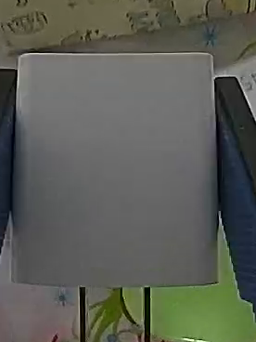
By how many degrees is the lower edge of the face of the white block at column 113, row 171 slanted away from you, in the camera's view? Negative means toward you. 1
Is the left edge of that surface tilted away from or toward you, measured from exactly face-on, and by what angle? 1° away
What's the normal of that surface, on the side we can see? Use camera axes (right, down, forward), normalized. [0.01, 0.02, -1.00]
